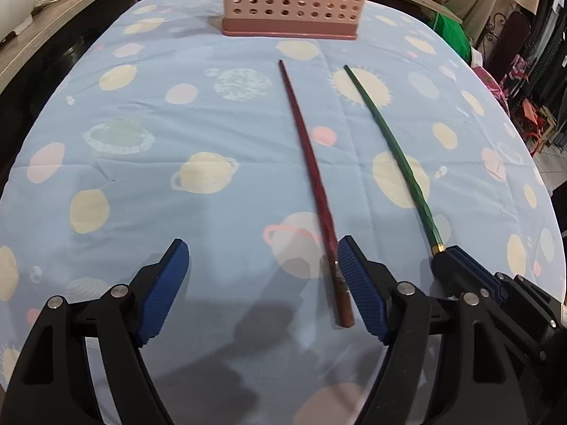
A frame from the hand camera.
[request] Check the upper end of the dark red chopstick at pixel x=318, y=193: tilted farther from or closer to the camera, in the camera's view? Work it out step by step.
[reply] Ends: upper x=280, y=60; lower x=346, y=327
Axis, lower to upper (right, down, forward): (-0.15, -0.91, 0.38)
Result: Farther from the camera.
